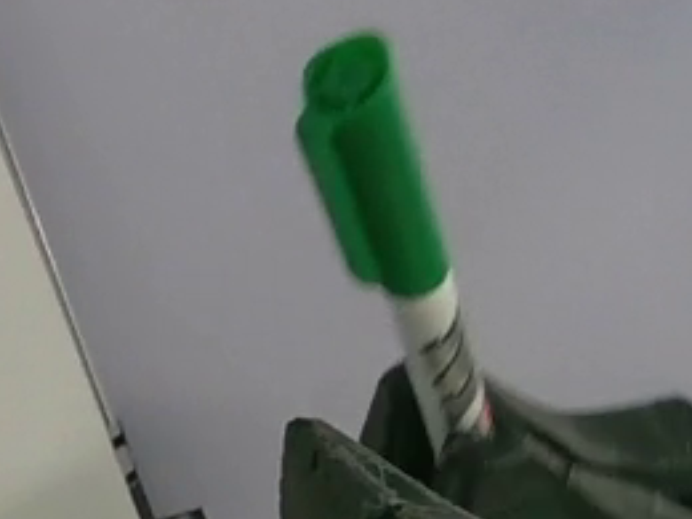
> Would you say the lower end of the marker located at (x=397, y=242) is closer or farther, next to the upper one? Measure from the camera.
farther
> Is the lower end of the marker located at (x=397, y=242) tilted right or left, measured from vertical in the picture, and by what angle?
21° right
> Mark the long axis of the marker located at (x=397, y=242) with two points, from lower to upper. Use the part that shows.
(x=473, y=440) and (x=322, y=48)
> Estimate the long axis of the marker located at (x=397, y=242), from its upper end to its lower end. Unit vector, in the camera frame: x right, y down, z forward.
(0.25, 0.57, 0.78)
